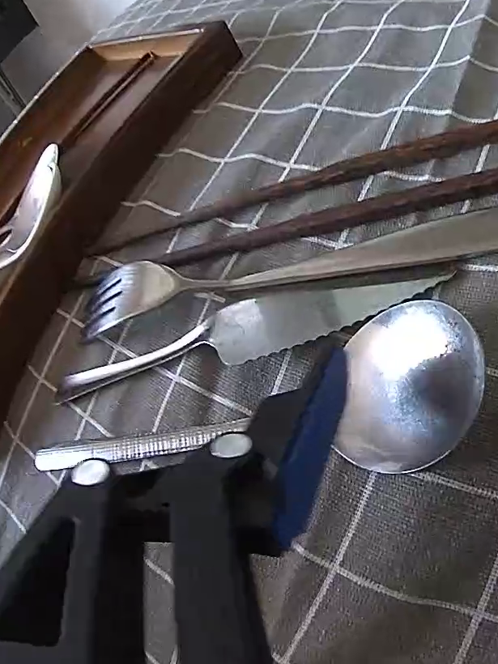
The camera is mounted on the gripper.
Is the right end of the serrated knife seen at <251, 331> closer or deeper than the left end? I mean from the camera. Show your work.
Ends: right <454, 270>; left <51, 384>
Axis, left to right (right, down, forward): [0.86, -0.25, -0.44]
Result: Closer.
